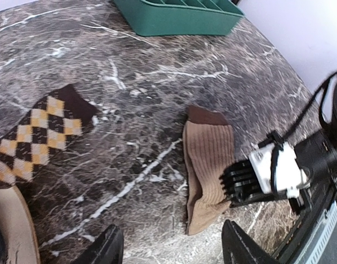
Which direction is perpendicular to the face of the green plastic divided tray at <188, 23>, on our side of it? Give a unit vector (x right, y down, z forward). x=0.43, y=0.88, z=-0.19
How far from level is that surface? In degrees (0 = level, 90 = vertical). 84°
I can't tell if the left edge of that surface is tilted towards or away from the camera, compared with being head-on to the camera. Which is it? towards
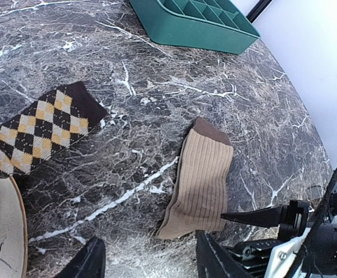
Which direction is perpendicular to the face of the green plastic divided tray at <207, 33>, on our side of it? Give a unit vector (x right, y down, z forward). x=0.30, y=0.94, z=-0.18
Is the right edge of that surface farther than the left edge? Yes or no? yes
